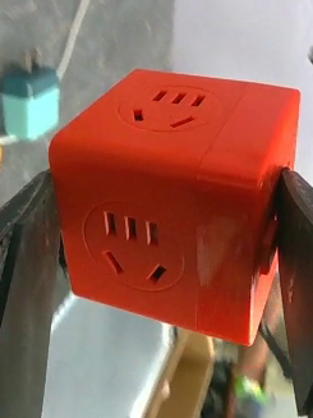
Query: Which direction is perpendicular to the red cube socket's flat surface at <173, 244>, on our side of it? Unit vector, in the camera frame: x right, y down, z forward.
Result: [-0.34, 0.57, -0.75]
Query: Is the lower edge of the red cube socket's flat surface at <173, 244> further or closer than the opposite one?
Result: further
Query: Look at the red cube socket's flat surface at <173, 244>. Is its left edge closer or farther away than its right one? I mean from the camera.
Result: farther away
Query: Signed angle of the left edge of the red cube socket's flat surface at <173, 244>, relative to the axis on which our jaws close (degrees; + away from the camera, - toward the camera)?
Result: 17
